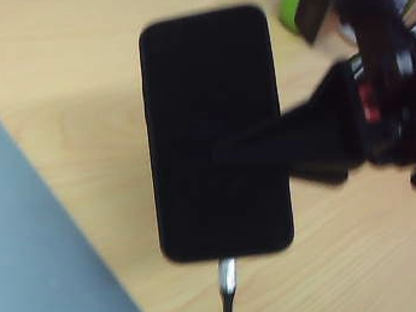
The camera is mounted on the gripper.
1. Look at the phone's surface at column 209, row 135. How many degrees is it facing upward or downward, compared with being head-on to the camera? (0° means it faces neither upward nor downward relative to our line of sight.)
up by 16°
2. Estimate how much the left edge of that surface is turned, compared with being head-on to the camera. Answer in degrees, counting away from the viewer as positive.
-1
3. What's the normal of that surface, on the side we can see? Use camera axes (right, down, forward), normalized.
[0.01, -0.24, -0.97]
